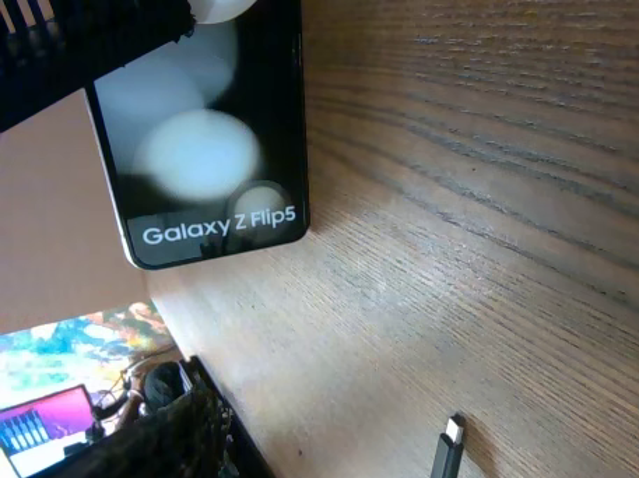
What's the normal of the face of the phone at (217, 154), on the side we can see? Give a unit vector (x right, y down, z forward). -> (0.24, 0.42, -0.88)
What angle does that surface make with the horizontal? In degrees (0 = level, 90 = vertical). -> 76 degrees
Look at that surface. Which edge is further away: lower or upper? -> lower
